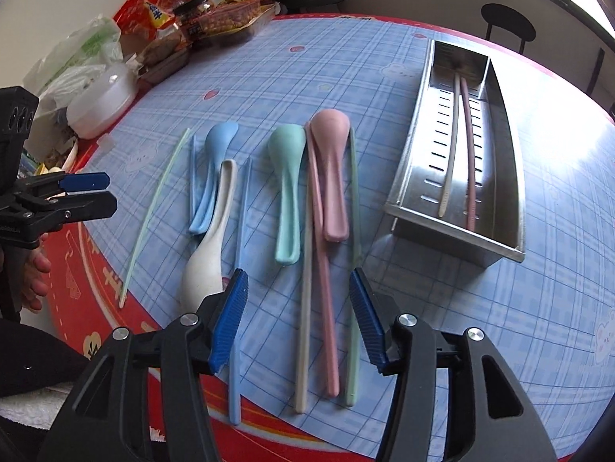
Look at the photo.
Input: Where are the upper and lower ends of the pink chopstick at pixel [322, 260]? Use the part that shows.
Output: [307, 122] and [333, 396]
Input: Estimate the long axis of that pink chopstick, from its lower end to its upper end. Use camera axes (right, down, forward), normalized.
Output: (-0.07, -0.91, 0.40)
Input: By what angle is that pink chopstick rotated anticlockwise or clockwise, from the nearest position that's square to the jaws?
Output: 4° anticlockwise
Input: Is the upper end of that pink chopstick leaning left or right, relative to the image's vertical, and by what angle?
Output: 5° left
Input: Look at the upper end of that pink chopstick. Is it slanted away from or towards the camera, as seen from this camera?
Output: Away from the camera
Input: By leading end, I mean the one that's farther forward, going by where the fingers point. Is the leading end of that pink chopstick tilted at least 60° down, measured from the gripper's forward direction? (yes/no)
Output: No
